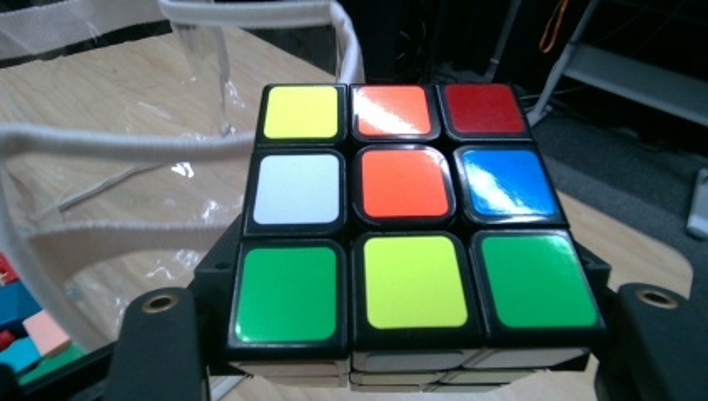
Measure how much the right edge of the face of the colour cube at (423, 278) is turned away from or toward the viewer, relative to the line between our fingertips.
toward the viewer by 1 deg
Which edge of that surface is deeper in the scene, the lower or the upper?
the upper edge
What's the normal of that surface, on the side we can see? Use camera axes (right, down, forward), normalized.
(-0.01, -0.51, -0.86)
